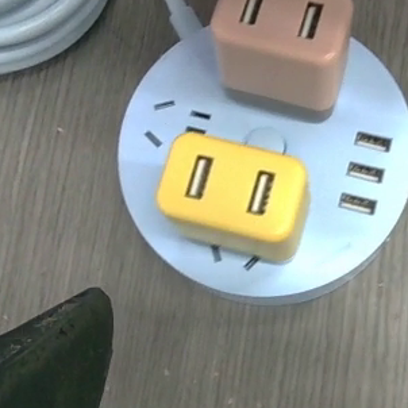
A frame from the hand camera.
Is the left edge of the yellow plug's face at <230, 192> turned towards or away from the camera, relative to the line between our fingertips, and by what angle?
away from the camera by 2°

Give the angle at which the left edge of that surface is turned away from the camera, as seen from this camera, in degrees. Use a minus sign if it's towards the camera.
7

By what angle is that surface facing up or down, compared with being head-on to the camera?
up by 14°

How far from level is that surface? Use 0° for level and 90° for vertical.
2°

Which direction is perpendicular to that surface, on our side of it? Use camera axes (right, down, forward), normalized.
[-0.16, -0.22, -0.96]

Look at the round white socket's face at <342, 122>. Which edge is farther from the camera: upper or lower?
the upper edge

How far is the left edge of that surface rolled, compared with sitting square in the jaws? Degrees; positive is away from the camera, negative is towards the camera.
1

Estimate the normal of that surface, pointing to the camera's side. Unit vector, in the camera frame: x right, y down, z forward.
[-0.15, -0.26, -0.95]

